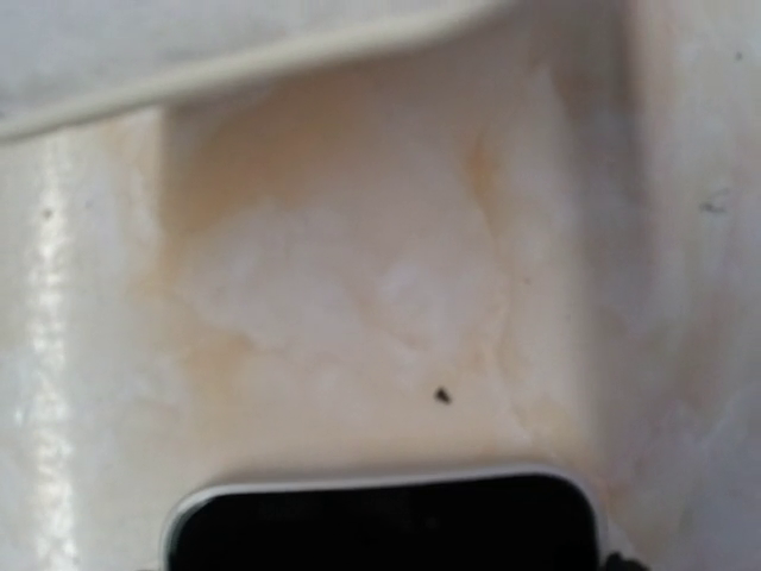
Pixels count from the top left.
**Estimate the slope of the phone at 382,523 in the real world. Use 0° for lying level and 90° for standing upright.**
1 degree.

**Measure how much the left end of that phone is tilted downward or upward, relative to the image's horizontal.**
1 degree down.

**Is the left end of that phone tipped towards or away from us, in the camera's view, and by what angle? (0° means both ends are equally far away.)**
3 degrees towards.

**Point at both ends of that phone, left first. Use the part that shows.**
166,518 and 599,514

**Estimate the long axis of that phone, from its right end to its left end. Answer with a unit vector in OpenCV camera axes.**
[-1.00, -0.01, -0.05]

